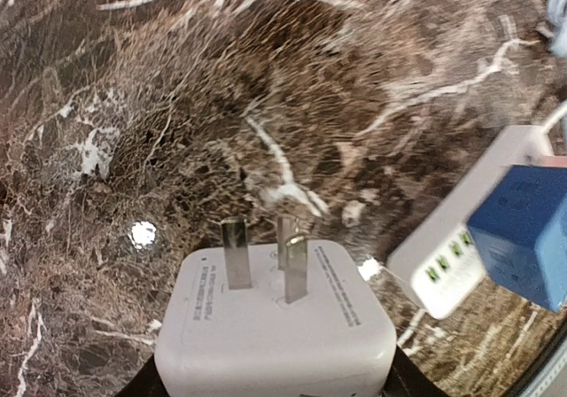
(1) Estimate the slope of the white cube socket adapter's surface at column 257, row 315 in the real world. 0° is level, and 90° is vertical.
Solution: 77°
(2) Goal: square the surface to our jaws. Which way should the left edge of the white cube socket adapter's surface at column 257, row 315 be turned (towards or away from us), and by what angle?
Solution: 0°
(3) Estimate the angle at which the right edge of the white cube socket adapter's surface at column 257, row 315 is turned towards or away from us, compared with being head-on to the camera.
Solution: 5° towards us
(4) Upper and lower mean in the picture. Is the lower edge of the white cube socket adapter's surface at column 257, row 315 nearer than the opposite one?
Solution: yes
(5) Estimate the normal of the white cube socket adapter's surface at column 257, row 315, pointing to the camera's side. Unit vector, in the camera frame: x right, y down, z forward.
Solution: [-0.02, -0.93, -0.37]
